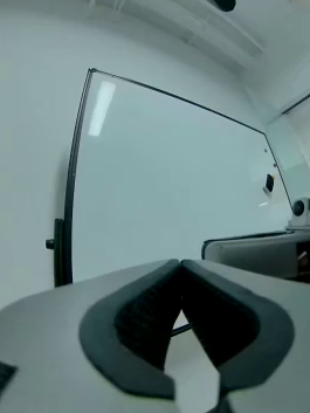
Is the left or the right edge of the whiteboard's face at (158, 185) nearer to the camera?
The left edge.
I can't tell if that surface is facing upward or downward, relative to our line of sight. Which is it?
Upward.
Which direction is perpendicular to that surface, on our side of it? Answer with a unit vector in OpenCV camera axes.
x=0.42, y=-0.23, z=-0.88
